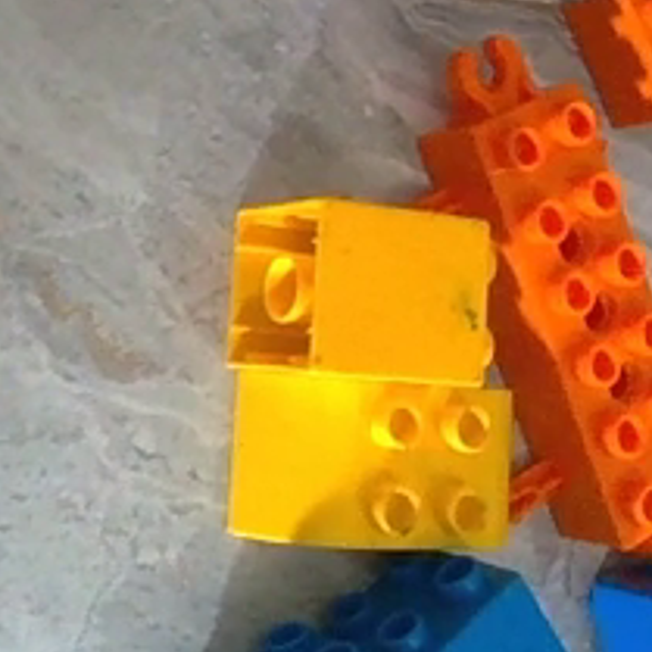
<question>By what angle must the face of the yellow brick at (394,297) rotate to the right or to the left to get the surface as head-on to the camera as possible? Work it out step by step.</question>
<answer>Normal (right, down, forward): [0.53, 0.02, -0.85]
Result: turn it 35 degrees left</answer>
